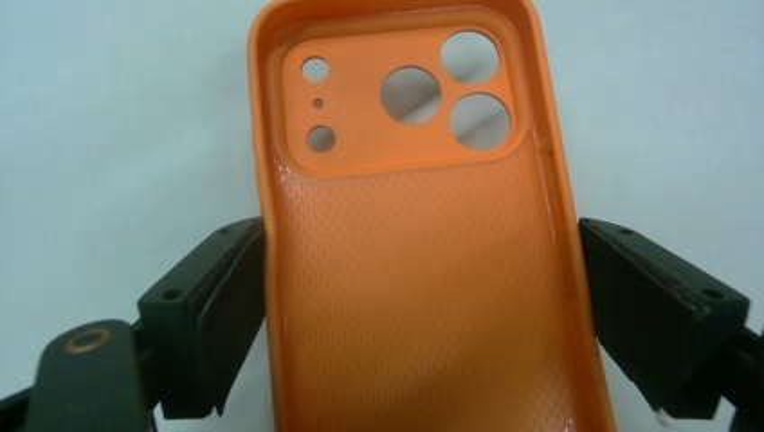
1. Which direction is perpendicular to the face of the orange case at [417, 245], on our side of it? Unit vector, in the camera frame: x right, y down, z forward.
x=0.01, y=-0.16, z=-0.99
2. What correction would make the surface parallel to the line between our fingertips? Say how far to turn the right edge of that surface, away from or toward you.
0 degrees
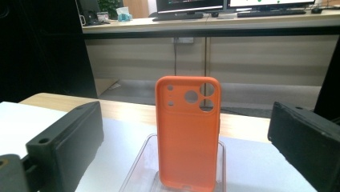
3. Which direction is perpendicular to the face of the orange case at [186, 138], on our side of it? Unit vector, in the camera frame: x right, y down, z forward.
x=-0.24, y=0.26, z=-0.94
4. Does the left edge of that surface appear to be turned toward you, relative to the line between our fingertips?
no
